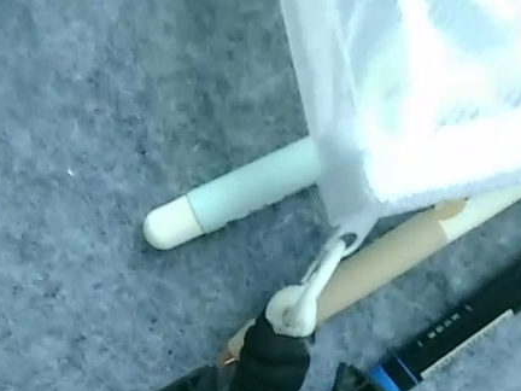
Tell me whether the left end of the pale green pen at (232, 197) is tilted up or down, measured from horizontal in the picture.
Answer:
Down.
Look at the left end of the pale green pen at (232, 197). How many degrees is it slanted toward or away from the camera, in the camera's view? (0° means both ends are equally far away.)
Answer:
3° away from the camera.
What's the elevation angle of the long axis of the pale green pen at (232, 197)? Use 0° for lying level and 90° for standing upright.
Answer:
0°.
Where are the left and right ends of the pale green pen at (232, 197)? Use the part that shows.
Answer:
(145, 239) and (319, 155)
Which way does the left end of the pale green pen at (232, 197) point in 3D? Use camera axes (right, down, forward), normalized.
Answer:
[-0.90, 0.43, 0.00]
